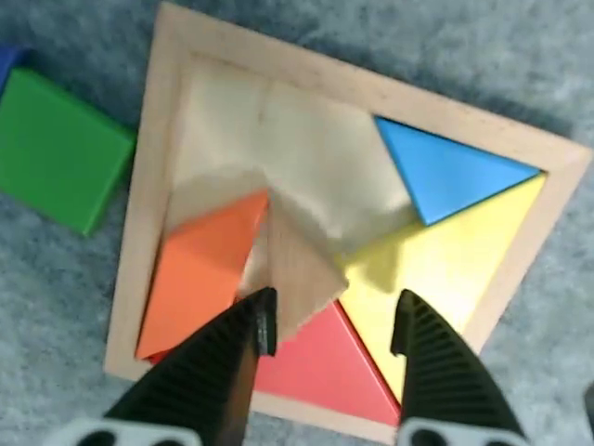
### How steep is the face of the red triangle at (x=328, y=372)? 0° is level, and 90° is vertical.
2 degrees.

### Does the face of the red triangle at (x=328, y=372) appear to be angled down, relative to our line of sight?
Yes.

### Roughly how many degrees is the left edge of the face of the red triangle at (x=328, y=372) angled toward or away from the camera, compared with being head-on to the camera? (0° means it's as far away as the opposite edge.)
1 degree away.

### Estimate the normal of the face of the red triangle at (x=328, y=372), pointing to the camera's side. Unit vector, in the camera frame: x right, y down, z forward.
(-0.08, 0.39, -0.92)

